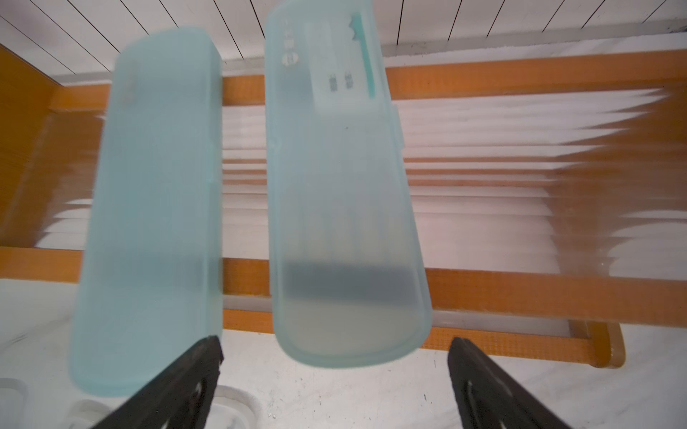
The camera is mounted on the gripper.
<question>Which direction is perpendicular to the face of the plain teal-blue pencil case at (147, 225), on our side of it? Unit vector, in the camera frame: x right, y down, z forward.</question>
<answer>(-0.07, -0.28, -0.96)</answer>
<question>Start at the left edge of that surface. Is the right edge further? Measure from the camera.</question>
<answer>no</answer>
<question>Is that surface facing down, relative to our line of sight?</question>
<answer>no</answer>
